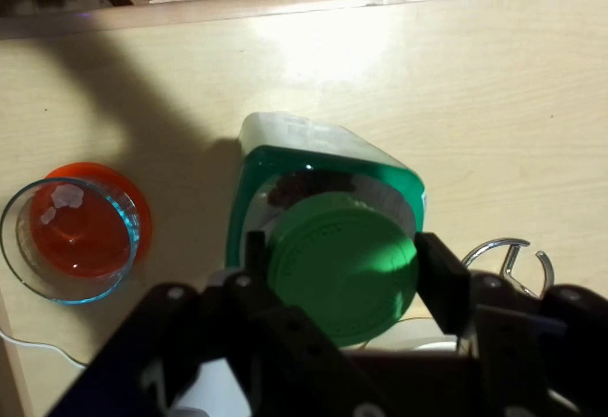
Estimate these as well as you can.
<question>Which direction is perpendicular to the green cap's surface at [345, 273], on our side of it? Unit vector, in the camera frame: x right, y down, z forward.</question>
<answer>[0.18, 0.22, -0.96]</answer>
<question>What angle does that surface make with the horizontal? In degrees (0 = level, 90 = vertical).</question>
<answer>5°</answer>
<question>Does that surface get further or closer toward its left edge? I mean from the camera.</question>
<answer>Closer</answer>
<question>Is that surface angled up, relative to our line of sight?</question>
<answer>No</answer>
